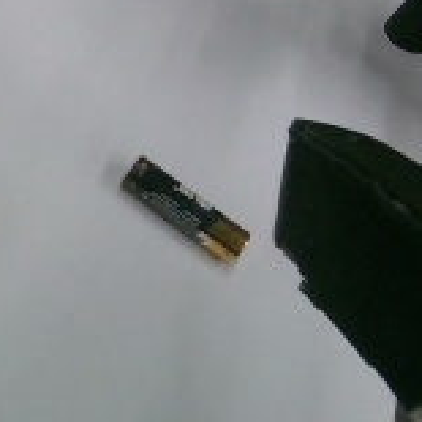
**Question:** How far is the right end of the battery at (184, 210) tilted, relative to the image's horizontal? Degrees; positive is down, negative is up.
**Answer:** 36

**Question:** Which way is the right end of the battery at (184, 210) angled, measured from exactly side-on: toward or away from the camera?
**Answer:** away

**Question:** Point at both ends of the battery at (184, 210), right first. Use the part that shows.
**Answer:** (241, 251) and (130, 171)

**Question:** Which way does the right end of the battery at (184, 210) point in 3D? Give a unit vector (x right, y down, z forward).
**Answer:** (0.79, 0.58, 0.20)

